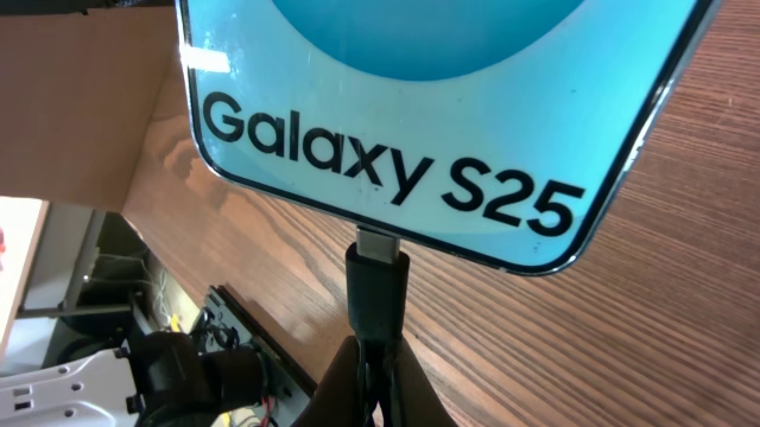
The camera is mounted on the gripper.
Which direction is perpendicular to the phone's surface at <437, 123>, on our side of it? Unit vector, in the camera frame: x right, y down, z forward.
x=-0.30, y=0.42, z=-0.86
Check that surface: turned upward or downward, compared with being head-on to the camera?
Downward.
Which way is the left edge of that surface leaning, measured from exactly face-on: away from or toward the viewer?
Away from the viewer.
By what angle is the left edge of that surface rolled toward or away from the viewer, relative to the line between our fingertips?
18 degrees away from the viewer.
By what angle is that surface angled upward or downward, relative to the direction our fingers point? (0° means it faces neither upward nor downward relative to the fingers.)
1 degree downward.
